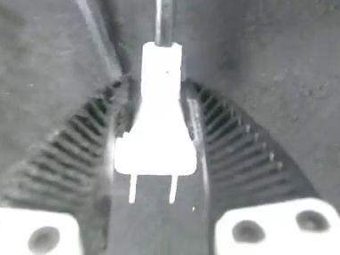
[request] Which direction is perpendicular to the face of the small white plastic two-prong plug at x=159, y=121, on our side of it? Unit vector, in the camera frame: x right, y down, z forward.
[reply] [0.07, 0.26, -0.96]
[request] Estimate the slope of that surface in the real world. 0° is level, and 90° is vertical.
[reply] 22 deg.
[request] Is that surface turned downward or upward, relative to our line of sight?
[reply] Downward.
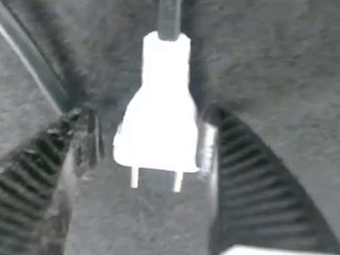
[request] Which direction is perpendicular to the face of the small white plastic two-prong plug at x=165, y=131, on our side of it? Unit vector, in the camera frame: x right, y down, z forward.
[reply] [0.03, 0.43, -0.90]
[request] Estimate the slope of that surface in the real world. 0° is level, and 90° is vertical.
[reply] 17 deg.
